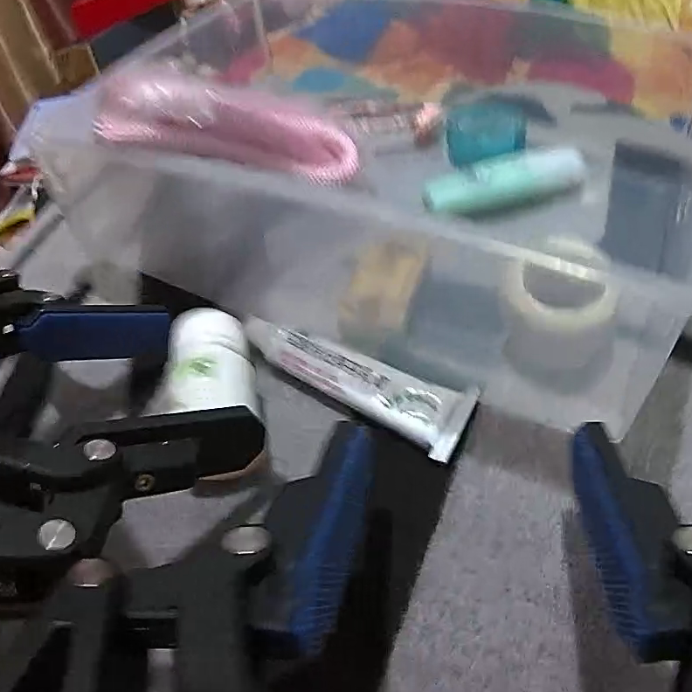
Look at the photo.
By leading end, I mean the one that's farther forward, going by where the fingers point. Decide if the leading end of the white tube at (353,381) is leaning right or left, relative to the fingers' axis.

left

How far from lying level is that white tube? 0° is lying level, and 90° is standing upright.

5 degrees

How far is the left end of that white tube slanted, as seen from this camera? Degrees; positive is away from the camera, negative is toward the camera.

24

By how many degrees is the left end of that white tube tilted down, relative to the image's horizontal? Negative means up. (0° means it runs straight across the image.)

-26

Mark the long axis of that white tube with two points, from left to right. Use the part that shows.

(244,326) and (463,432)

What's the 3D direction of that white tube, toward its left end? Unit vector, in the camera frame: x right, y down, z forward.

x=-0.82, y=-0.38, z=0.42

